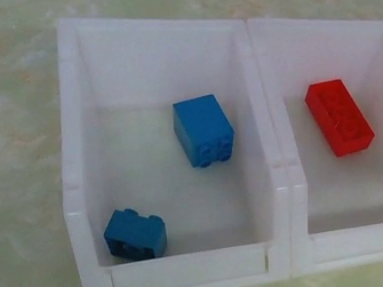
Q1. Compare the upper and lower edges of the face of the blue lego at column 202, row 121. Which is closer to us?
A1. lower

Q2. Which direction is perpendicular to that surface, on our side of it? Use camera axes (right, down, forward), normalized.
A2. (0.00, -0.56, -0.83)

